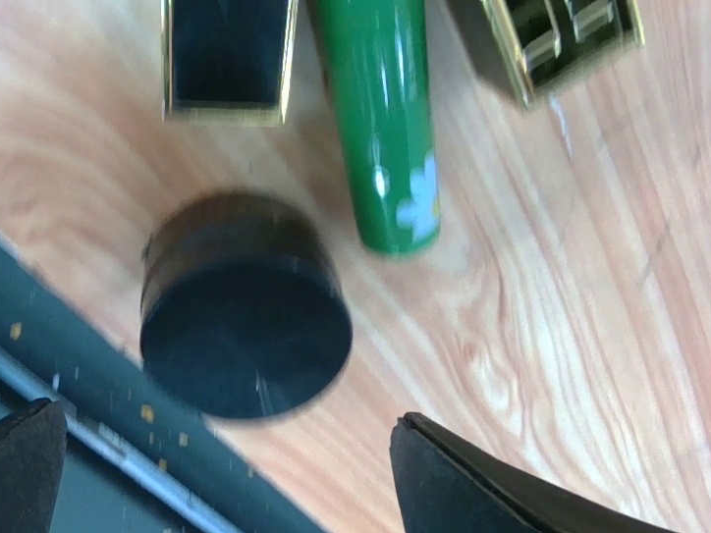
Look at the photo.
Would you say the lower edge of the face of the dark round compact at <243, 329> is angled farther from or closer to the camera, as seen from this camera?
farther from the camera
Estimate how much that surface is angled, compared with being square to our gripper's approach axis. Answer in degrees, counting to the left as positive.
-4
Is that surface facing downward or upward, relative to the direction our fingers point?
upward
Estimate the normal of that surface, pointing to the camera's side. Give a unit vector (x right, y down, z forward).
(0.23, 0.46, -0.86)
